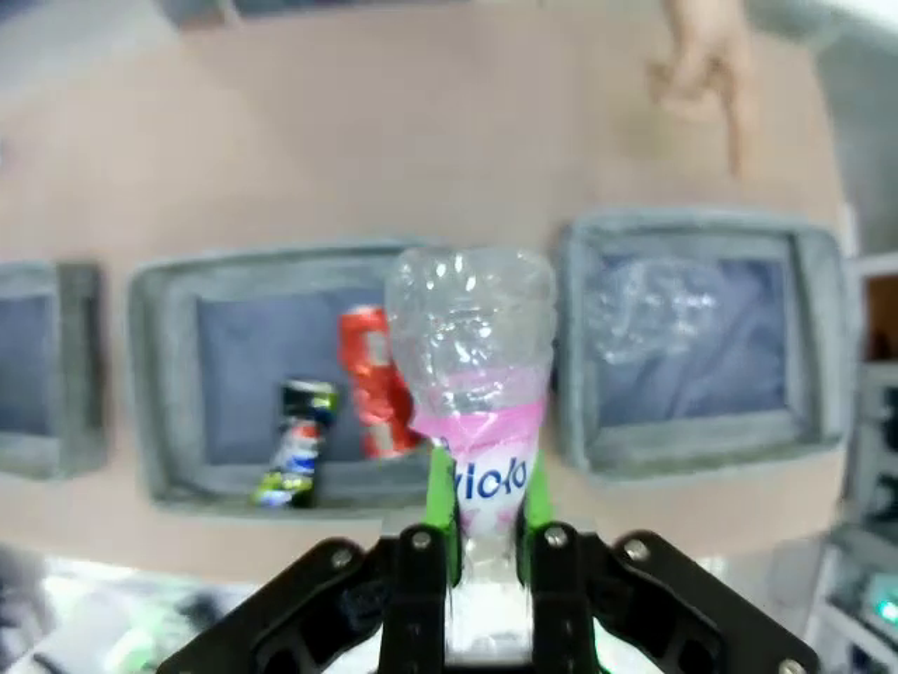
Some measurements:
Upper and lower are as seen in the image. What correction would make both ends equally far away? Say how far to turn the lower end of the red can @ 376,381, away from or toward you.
turn it 1° away from me
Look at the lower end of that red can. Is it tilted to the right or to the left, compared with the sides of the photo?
to the right
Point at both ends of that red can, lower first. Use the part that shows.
397,456 and 356,306
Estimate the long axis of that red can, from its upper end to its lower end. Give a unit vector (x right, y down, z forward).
(0.27, 0.96, -0.05)
